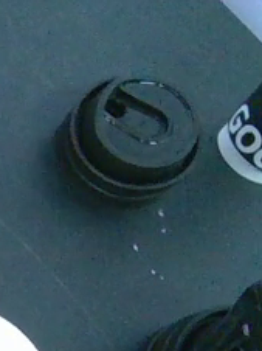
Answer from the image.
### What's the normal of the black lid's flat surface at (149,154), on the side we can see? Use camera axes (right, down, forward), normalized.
(0.45, -0.47, -0.76)

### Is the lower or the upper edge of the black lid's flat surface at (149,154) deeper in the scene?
upper

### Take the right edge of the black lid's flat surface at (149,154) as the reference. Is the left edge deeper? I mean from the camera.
no

